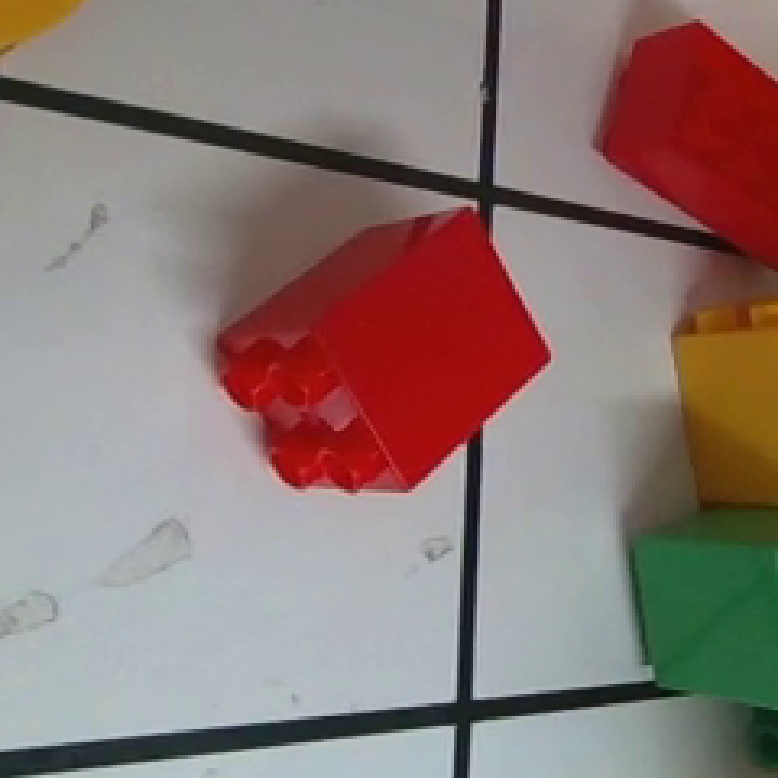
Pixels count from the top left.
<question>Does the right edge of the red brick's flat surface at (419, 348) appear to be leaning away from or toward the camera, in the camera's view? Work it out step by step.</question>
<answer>Normal (right, down, forward): [0.53, -0.03, -0.84]
Result: Away from the camera.</answer>
